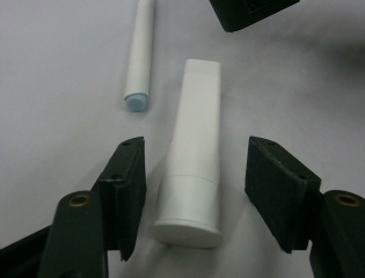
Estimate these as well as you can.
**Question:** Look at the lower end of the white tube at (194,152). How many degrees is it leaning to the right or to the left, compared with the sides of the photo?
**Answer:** 6 degrees left

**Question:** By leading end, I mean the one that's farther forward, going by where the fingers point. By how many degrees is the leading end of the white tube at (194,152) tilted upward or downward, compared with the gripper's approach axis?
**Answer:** 34 degrees up

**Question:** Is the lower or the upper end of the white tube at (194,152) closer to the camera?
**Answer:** lower

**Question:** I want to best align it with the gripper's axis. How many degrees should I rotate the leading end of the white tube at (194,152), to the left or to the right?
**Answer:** turn it 9 degrees left

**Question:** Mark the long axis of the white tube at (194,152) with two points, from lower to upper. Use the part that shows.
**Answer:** (183,246) and (203,60)

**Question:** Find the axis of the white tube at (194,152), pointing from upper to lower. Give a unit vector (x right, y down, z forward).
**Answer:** [-0.12, 0.78, -0.62]

